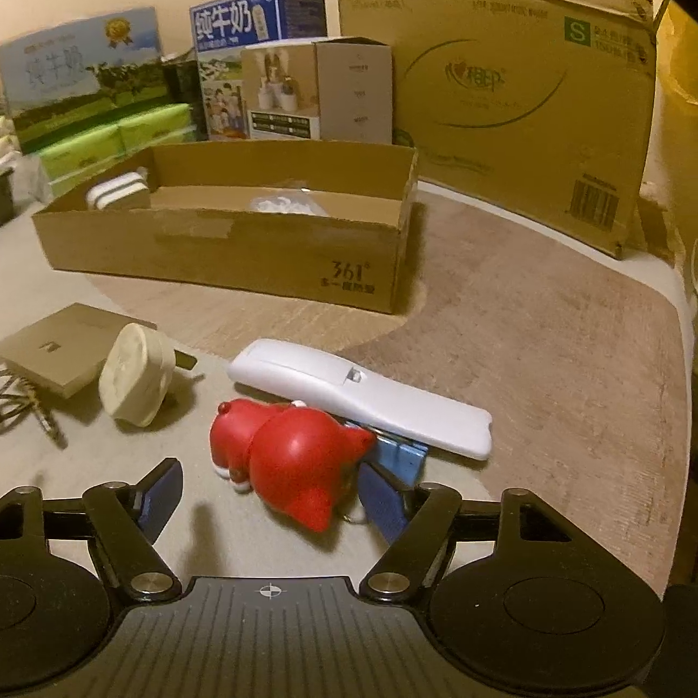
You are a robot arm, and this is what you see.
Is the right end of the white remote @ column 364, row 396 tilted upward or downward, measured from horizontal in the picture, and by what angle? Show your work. Ends: right column 493, row 442; left column 233, row 351
Result: 19° down
